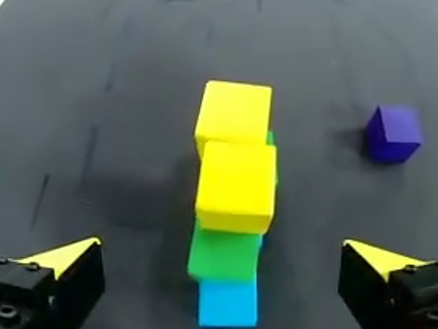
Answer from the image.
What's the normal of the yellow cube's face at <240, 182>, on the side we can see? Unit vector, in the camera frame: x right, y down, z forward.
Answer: [-0.03, -0.43, -0.90]
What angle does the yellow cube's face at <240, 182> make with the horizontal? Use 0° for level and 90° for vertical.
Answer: 1°
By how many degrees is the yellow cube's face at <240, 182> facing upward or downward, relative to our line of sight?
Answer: Up by 22°
